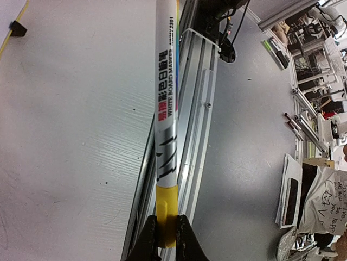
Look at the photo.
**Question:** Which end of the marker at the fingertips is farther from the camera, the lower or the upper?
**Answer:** lower

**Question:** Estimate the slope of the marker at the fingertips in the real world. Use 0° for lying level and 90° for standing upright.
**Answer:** 16 degrees

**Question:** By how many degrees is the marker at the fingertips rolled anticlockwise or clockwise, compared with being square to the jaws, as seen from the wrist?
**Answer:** clockwise by 1 degree

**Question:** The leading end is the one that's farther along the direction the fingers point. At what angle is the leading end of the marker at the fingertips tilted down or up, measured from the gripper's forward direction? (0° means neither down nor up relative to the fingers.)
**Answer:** up by 71 degrees

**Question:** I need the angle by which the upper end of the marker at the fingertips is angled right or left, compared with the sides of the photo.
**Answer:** 0 degrees

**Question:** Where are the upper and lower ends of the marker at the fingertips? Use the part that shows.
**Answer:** column 168, row 0 and column 166, row 247

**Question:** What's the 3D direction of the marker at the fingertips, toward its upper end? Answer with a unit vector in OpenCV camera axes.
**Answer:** (0.01, -0.99, -0.13)

